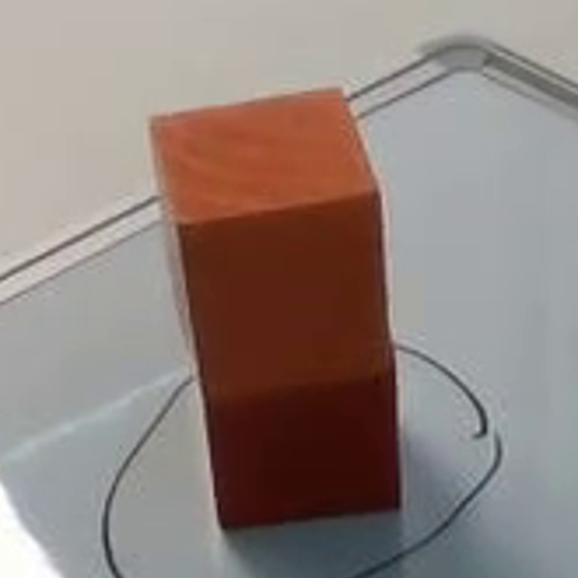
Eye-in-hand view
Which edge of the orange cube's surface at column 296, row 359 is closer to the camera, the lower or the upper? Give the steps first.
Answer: Normal (right, down, forward): x=0.16, y=0.61, z=-0.78
Result: upper
